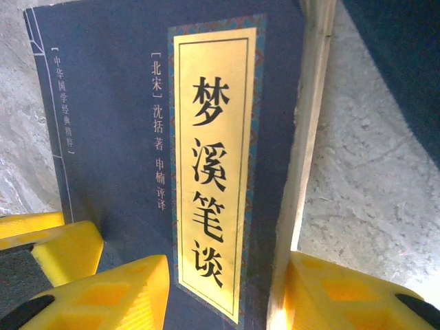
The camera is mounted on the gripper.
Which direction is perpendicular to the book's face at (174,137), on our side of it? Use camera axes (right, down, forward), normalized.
x=-0.53, y=0.24, z=-0.81
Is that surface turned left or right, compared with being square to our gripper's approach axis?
left
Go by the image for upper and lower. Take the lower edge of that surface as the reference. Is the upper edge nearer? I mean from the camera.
yes
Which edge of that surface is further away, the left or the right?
left
